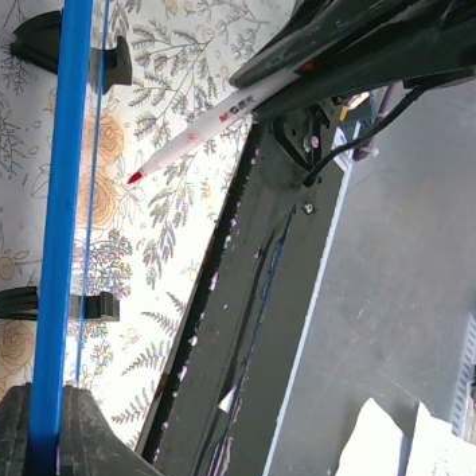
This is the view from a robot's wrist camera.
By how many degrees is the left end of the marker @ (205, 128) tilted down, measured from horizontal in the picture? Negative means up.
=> 34
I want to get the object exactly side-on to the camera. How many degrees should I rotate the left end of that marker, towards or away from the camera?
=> Turn it 4° towards the camera.
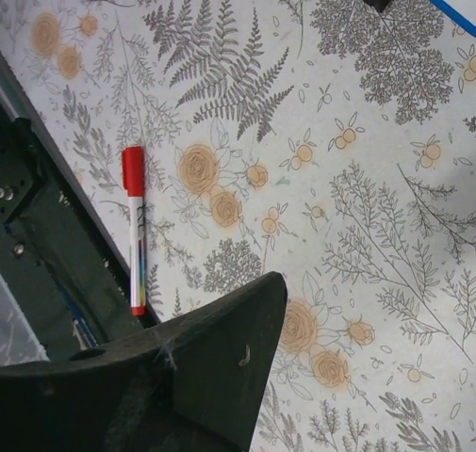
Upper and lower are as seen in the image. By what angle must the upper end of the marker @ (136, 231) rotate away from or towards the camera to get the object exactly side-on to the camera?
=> Turn it 2° away from the camera.
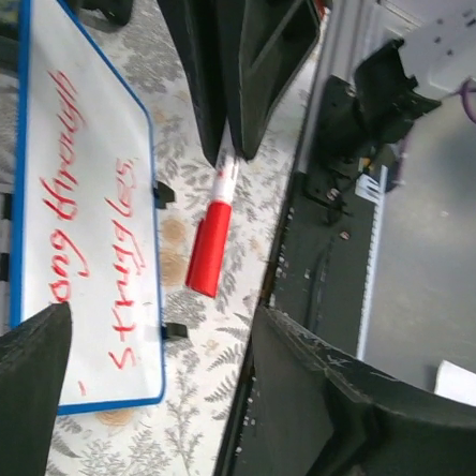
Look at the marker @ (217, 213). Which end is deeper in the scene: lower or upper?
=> Upper.
